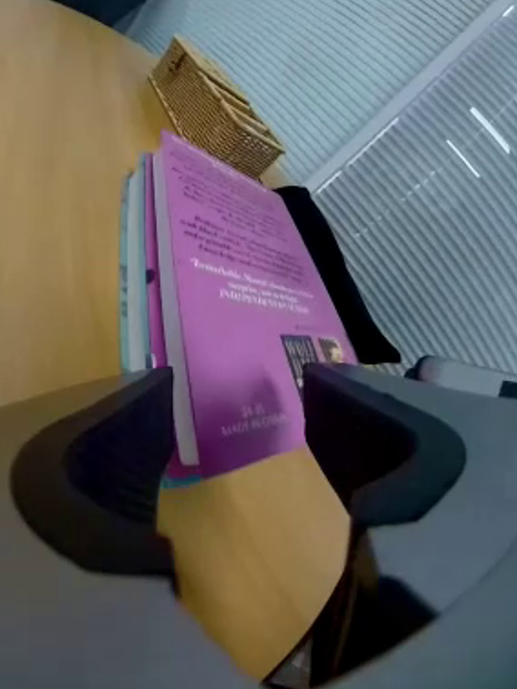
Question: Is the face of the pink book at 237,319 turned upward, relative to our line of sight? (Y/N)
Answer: Y

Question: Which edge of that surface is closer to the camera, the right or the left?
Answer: left

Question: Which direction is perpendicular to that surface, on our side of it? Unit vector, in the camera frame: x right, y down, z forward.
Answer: [0.67, -0.38, -0.64]

